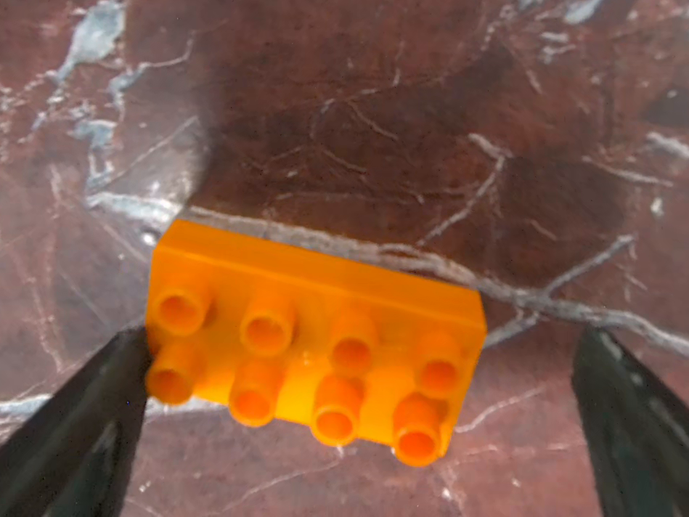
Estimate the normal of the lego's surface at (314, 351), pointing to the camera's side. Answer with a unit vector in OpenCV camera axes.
[-0.07, 0.51, -0.86]
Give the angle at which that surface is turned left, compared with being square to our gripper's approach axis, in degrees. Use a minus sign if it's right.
2
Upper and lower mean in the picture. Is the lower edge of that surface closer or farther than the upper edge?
farther
